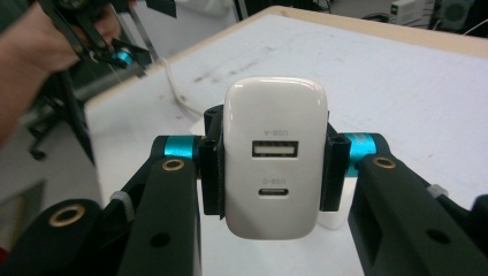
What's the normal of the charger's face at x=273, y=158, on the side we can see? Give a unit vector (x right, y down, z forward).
[-0.04, 0.18, -0.98]
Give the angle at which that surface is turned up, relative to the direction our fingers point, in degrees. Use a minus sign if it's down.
8
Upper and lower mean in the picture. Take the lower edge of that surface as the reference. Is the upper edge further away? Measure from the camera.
no
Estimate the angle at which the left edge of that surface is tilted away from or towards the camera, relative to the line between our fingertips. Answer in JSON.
{"direction": "away", "degrees": 3}
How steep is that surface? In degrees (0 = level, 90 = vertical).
57°
